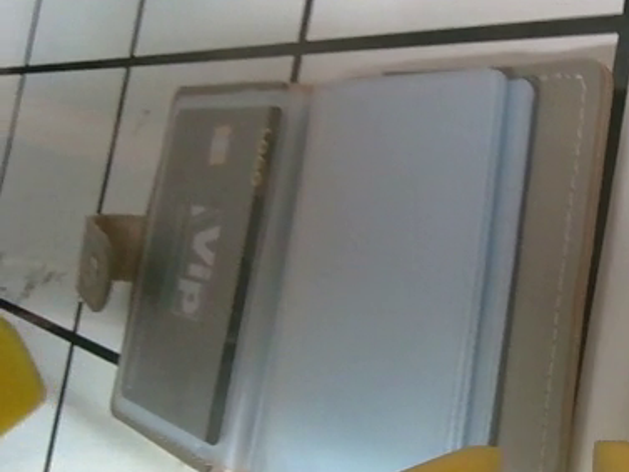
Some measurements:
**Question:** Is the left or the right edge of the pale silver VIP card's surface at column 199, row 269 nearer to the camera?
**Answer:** The right edge

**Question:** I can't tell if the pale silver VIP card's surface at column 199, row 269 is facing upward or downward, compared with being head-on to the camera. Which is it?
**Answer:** Upward

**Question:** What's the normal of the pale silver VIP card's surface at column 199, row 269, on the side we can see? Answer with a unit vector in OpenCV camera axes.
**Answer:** [-0.79, -0.15, -0.60]

